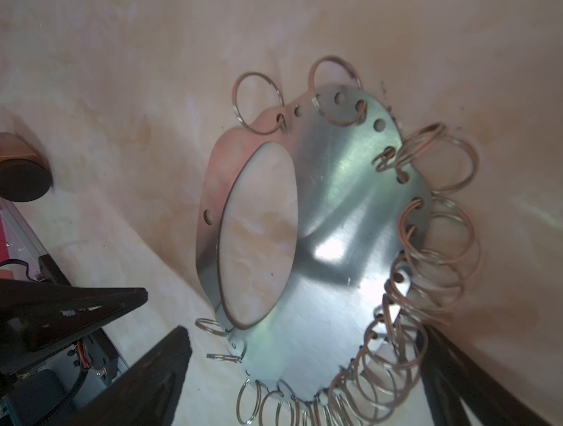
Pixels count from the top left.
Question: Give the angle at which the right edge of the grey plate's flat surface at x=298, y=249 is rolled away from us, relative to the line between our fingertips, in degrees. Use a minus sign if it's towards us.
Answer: -30

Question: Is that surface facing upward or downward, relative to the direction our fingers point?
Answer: Up.

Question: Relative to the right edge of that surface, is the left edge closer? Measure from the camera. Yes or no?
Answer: No.

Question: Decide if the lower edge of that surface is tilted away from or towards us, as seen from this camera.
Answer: Away.

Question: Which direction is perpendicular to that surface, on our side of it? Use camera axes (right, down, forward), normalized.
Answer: [-0.57, 0.26, -0.78]

